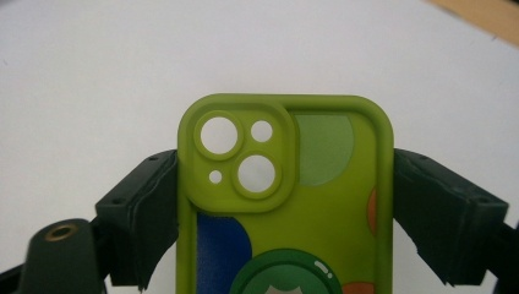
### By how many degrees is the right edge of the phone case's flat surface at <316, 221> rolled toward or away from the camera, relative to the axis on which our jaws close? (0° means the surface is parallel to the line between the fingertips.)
0°

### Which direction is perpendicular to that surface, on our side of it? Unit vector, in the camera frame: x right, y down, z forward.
x=0.01, y=-0.03, z=-1.00

